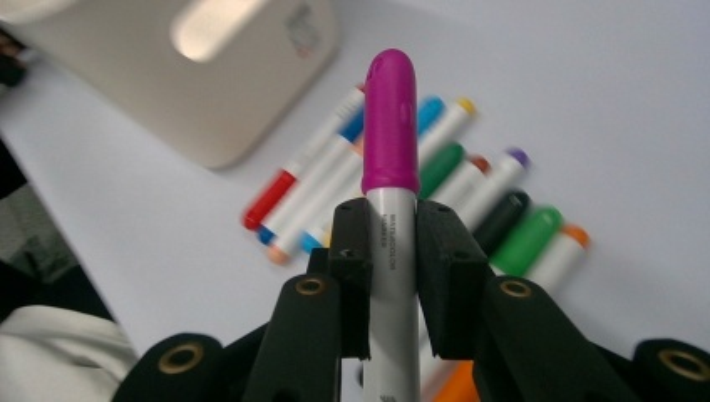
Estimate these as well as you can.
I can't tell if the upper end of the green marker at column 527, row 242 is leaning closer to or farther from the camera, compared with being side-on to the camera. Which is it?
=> Farther
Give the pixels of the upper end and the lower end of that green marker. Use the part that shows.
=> column 555, row 209 and column 500, row 273
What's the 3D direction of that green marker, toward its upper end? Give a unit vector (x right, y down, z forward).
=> [0.70, -0.69, 0.17]
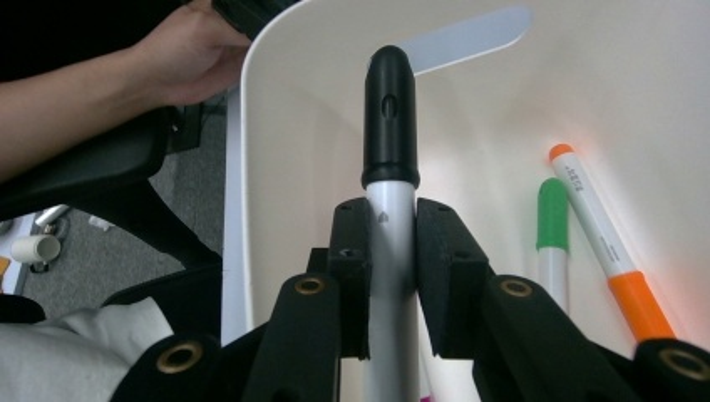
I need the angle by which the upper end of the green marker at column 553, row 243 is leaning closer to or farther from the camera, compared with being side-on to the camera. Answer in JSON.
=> {"direction": "farther", "degrees": 17}
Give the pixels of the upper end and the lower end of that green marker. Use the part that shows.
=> column 550, row 178 and column 556, row 311
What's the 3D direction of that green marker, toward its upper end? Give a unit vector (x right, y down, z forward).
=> [0.15, -0.92, 0.36]
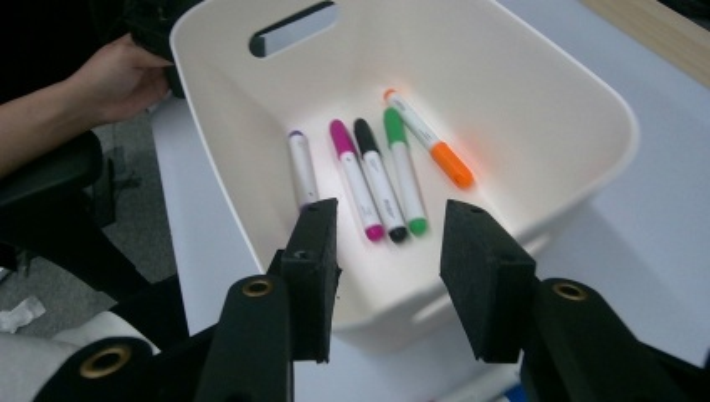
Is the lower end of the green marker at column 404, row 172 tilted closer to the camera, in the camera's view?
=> Yes
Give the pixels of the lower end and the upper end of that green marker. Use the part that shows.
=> column 419, row 235 and column 389, row 108
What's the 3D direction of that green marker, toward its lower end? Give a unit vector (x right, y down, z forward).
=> [0.13, 0.87, -0.48]
